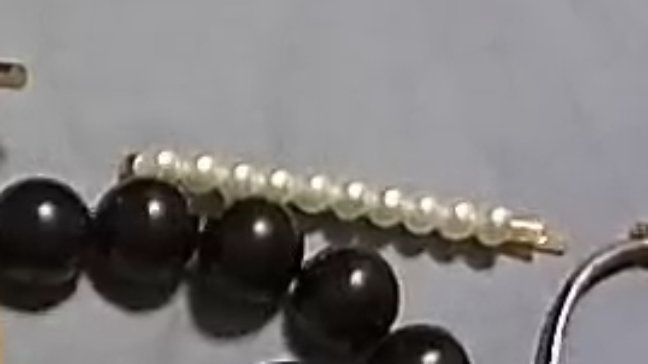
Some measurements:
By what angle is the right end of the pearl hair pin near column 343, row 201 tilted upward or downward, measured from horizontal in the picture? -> 11° down
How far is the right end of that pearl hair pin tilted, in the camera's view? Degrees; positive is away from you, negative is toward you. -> 15
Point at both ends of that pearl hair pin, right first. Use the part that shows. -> column 561, row 241 and column 124, row 159
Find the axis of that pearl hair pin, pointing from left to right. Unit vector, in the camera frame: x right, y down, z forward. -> [0.95, 0.19, 0.23]
